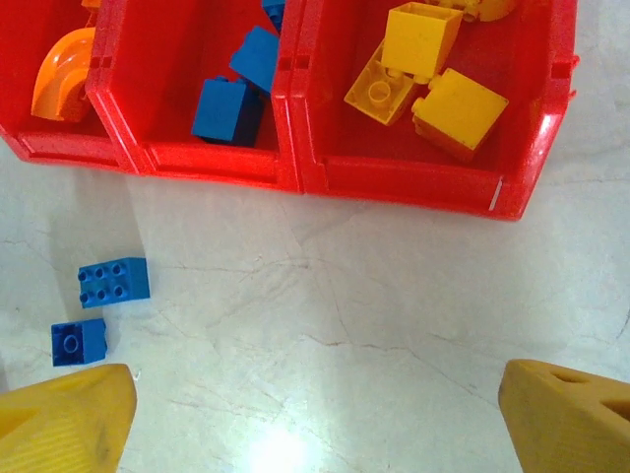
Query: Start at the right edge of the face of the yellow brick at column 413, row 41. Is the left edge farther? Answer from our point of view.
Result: yes
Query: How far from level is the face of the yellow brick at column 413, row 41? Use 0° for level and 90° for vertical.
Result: 44°
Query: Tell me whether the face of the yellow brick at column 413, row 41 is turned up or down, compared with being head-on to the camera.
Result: down
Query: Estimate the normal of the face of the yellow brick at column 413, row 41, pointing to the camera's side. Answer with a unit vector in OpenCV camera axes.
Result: [-0.48, 0.58, -0.66]
